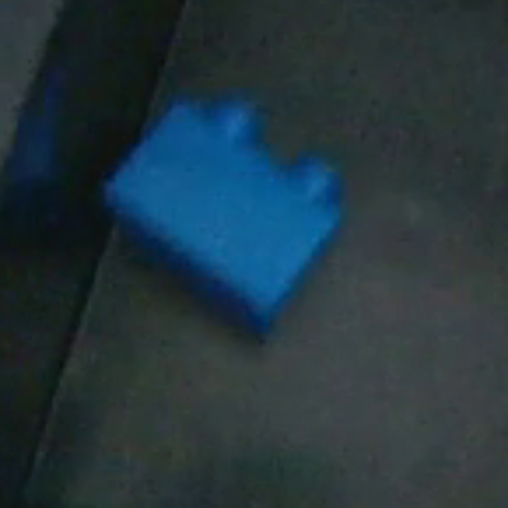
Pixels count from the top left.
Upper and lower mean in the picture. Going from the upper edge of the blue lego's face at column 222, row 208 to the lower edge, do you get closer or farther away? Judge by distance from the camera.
closer

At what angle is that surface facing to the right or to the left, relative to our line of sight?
1 degree left

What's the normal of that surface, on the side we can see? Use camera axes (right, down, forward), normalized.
x=0.00, y=-0.17, z=-0.98

